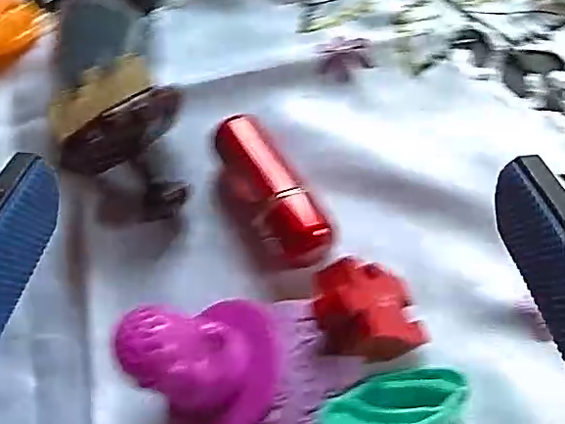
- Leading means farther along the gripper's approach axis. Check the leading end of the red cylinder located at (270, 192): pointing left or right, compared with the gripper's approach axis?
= left
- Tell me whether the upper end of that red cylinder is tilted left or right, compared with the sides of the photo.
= left
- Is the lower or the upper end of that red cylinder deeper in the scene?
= upper
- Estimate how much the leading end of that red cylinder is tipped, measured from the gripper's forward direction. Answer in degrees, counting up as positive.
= 25
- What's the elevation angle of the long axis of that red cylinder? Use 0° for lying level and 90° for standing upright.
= 0 deg
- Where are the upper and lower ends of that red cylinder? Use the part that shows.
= (226, 119) and (315, 265)
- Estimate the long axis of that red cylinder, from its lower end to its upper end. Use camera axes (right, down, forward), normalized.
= (-0.47, -0.78, 0.42)
